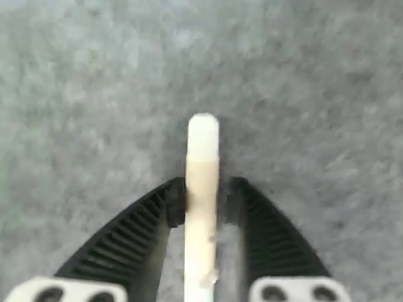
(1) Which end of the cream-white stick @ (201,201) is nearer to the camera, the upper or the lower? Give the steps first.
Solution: Ends: lower (198,301); upper (204,113)
Axis, upper to lower (right, down, forward): x=-0.03, y=0.97, z=0.26
Result: upper
